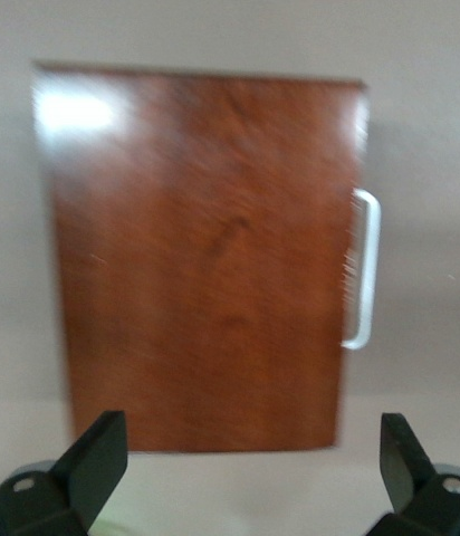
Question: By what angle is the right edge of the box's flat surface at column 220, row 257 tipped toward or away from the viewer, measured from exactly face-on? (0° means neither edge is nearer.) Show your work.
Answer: Normal (right, down, forward): [-0.04, 0.23, -0.97]
Result: 3 degrees toward

